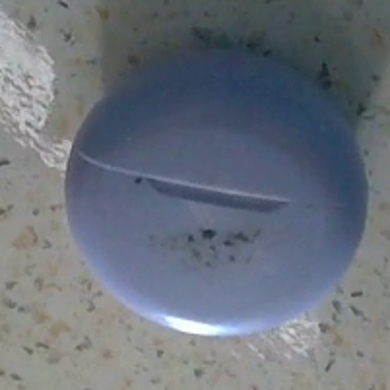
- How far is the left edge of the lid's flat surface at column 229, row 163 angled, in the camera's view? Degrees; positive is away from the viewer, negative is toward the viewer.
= 1
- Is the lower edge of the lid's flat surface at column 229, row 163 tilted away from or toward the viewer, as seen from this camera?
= away
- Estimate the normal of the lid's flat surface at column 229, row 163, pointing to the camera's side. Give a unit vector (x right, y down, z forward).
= (-0.06, 0.33, -0.94)
